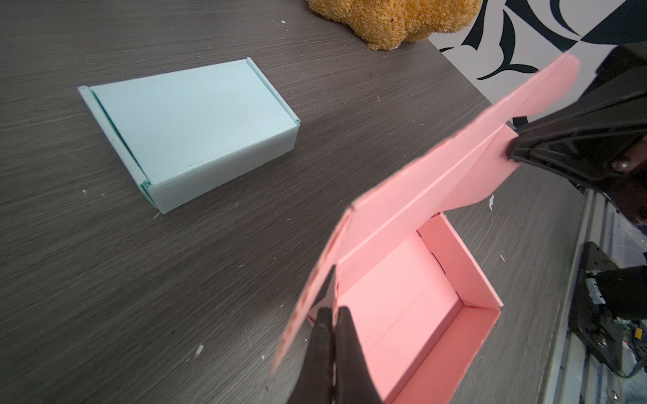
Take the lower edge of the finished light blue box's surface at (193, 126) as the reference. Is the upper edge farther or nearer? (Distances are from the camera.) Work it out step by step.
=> Normal (right, down, forward): (0.32, -0.43, -0.84)
Result: Farther.
